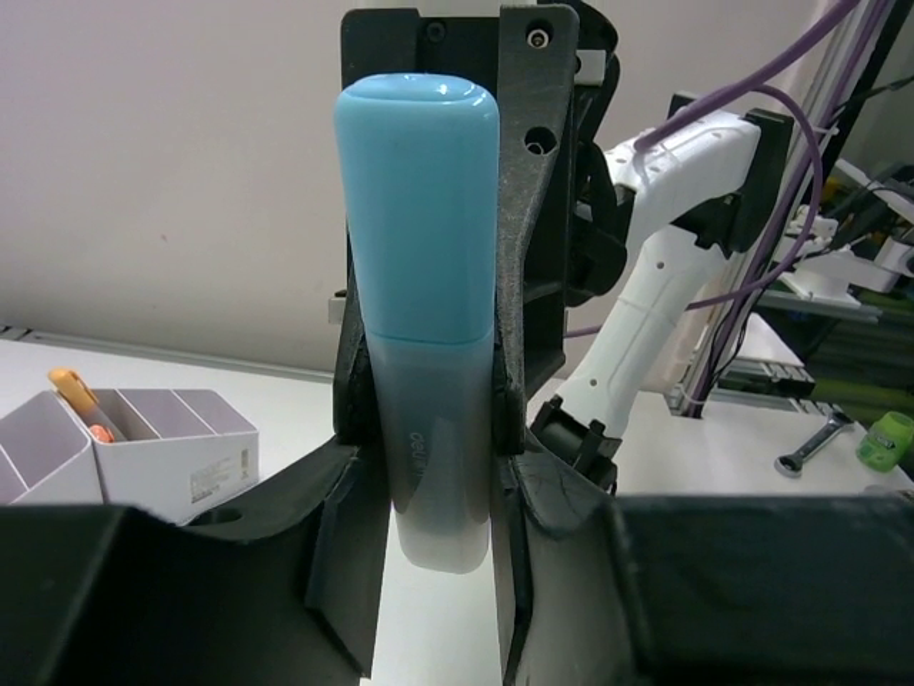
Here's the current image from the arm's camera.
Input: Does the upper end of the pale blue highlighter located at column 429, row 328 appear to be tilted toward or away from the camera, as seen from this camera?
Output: Toward the camera
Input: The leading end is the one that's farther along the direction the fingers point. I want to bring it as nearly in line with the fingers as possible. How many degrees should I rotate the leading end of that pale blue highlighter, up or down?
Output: Turn it down by 73°
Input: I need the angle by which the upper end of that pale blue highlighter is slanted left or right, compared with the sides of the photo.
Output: Left by 3°
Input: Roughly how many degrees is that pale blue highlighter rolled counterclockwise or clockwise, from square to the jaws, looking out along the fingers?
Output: Counterclockwise by 1°
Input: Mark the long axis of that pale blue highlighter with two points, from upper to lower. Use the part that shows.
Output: column 414, row 73 and column 444, row 574
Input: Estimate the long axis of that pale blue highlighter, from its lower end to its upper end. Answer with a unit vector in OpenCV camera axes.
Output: x=-0.02, y=-0.84, z=-0.55
